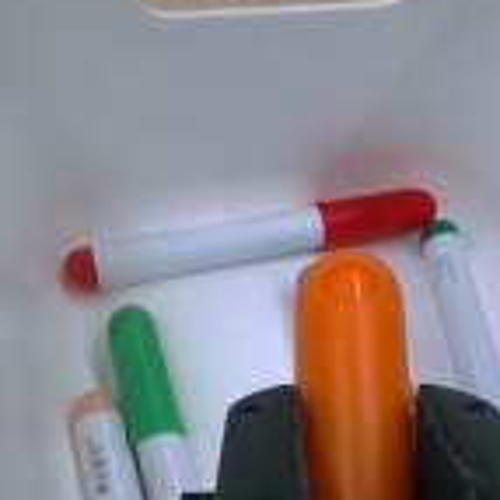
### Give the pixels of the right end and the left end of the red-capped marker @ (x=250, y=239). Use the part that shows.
(x=435, y=205) and (x=62, y=274)

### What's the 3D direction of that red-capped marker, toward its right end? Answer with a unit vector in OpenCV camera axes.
[0.96, -0.18, 0.19]

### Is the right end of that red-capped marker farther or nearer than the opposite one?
Farther

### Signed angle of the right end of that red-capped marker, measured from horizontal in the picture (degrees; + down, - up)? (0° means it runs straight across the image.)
-10

